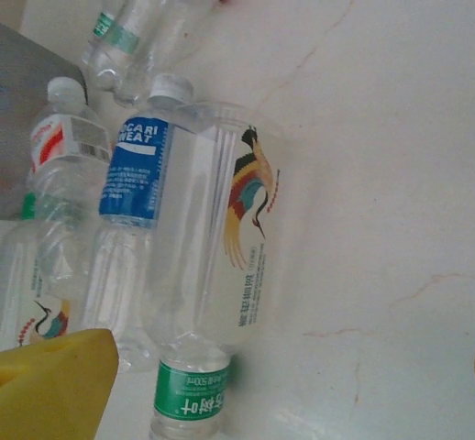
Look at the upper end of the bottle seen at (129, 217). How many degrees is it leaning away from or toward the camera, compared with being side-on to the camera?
6 degrees away
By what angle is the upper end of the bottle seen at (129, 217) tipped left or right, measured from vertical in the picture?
11 degrees right
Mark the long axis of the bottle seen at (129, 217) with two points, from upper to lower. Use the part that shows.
(160, 71) and (99, 371)
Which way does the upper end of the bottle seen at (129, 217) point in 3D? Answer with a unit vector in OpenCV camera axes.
x=0.15, y=-0.98, z=0.13
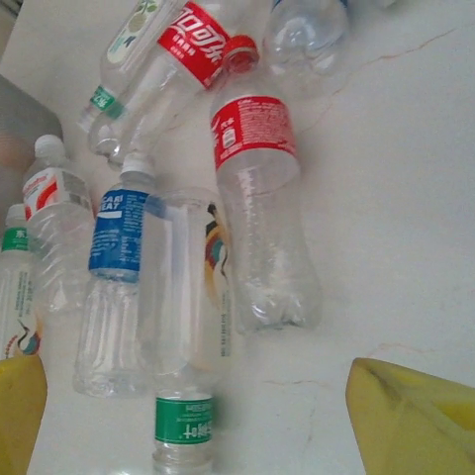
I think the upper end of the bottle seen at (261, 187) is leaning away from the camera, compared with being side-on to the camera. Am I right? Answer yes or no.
yes
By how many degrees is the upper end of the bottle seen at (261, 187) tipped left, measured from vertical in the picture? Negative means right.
8
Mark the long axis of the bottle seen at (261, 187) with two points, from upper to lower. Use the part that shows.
(241, 35) and (280, 329)
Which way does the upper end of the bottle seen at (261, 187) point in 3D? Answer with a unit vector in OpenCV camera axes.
x=-0.10, y=-0.95, z=0.30
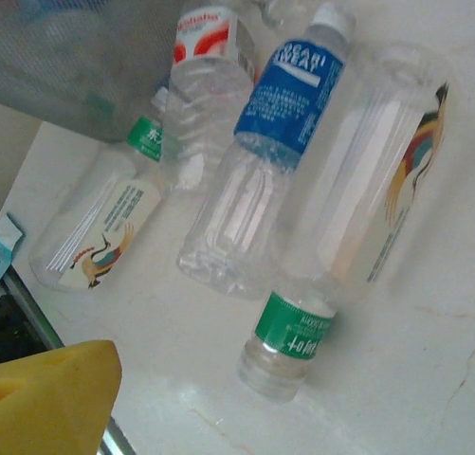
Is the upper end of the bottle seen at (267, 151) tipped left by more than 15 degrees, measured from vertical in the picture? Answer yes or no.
no
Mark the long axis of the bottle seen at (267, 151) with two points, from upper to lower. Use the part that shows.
(338, 2) and (204, 285)
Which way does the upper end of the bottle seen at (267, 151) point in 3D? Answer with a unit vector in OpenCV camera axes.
x=0.42, y=-0.91, z=-0.02
